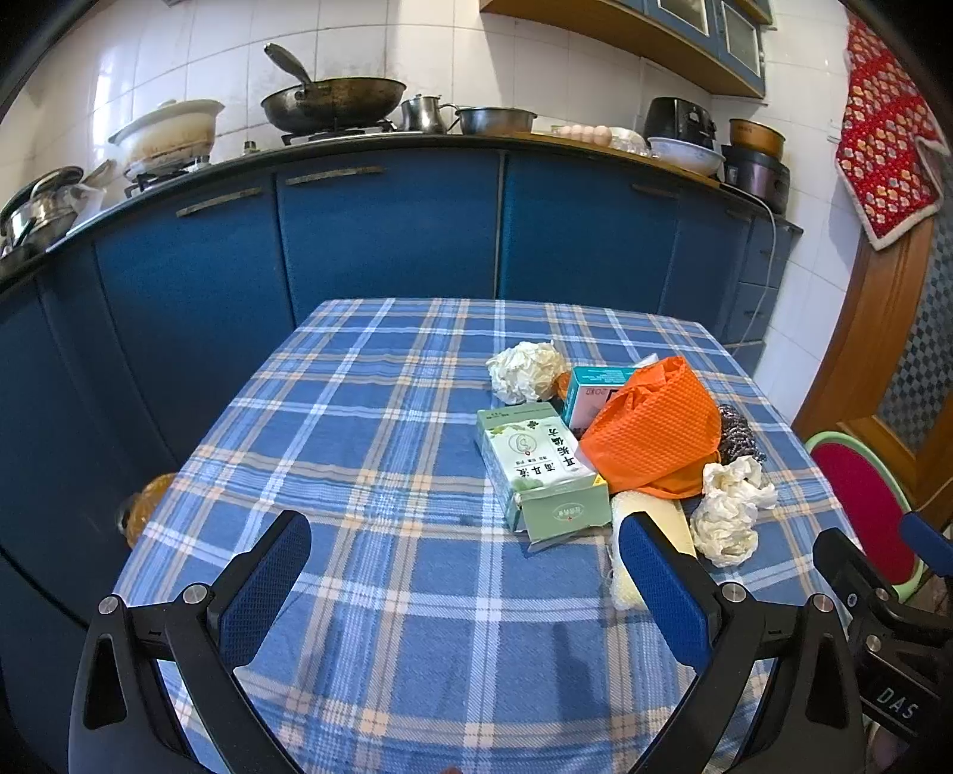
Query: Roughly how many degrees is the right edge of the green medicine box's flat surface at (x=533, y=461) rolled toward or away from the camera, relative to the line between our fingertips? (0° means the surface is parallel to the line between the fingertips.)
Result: 0°
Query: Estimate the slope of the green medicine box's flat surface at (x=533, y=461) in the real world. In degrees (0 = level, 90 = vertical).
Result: 2°
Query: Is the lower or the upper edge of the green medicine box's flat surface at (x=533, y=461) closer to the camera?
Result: the lower edge
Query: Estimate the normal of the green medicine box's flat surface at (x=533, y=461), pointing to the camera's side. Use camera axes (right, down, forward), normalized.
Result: [0.03, -0.80, -0.60]
